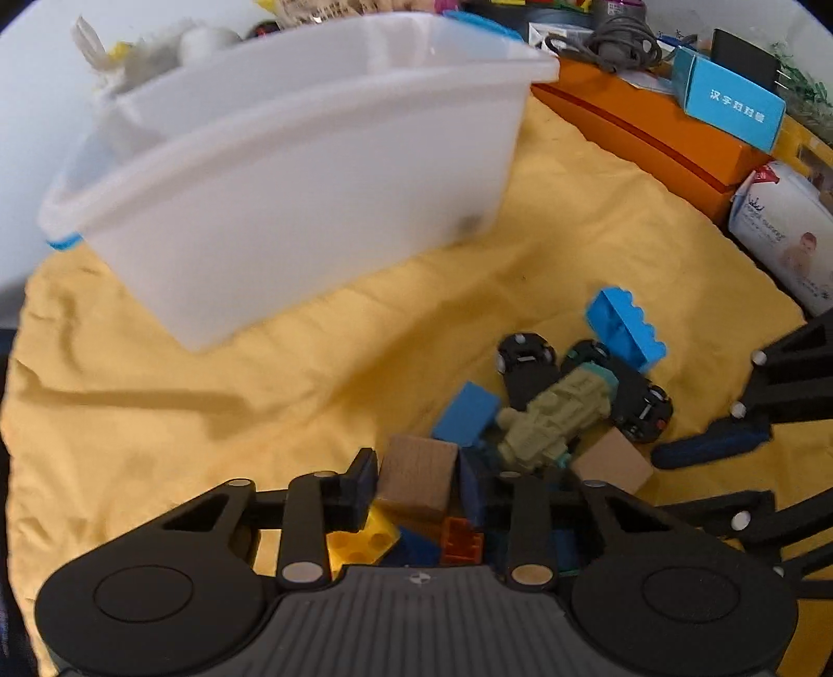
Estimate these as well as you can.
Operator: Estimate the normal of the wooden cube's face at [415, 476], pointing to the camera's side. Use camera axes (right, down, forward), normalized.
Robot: (-0.07, -0.60, -0.80)
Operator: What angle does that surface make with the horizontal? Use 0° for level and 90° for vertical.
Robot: 2 deg
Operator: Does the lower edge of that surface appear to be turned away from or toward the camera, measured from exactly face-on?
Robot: Toward
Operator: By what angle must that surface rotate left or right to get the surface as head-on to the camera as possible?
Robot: Turn it right by 4 deg
